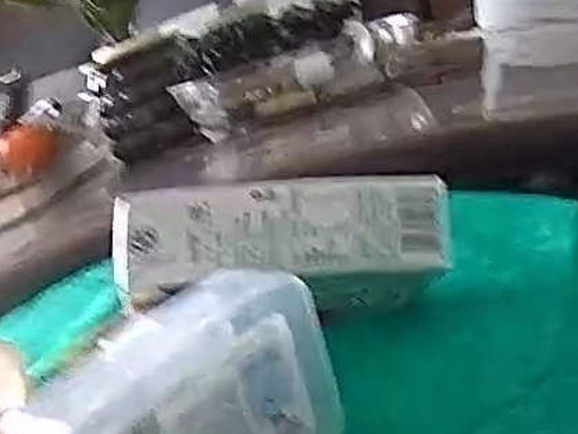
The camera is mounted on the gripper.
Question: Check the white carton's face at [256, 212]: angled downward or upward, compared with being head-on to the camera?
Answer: Up.

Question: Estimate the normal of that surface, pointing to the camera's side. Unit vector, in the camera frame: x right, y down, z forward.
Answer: [0.02, -0.35, -0.94]

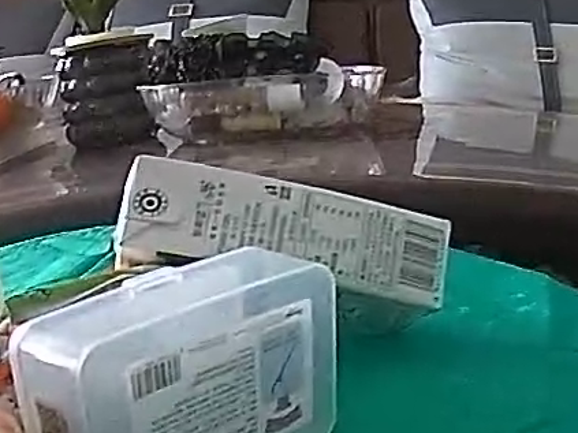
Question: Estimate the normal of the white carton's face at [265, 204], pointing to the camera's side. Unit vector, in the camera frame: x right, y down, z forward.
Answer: [0.20, -0.33, -0.92]

